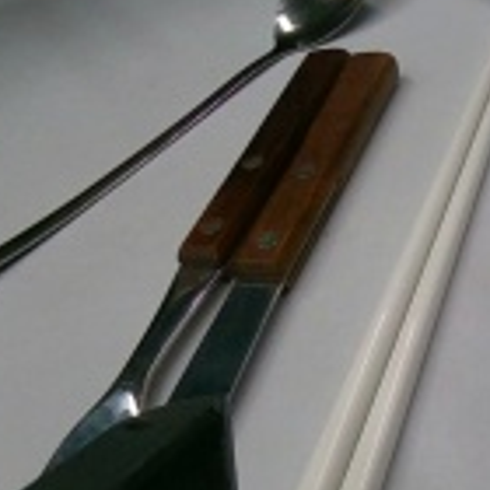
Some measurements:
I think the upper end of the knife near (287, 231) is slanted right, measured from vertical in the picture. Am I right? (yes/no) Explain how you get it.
Ends: upper (382, 51); lower (193, 411)
Result: yes
